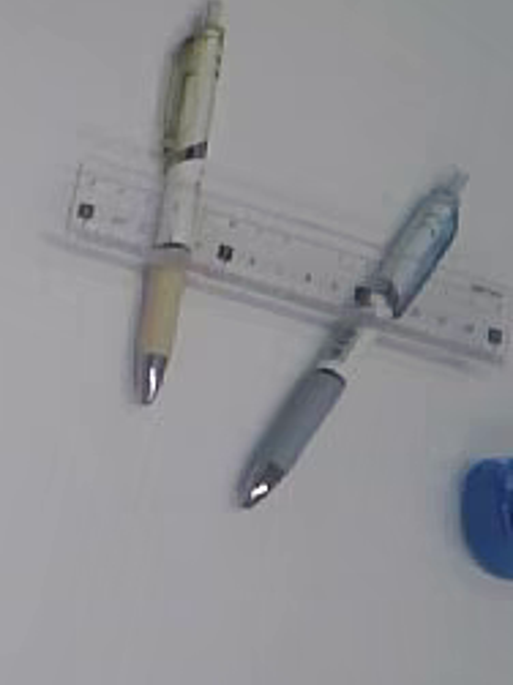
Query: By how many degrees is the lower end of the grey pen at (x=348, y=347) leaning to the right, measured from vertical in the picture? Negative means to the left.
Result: -35
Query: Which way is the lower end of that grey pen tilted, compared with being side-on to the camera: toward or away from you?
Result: Toward me
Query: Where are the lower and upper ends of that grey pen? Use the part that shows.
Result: (x=240, y=503) and (x=466, y=176)
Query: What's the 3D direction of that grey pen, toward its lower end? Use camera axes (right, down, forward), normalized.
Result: x=-0.47, y=0.74, z=-0.49
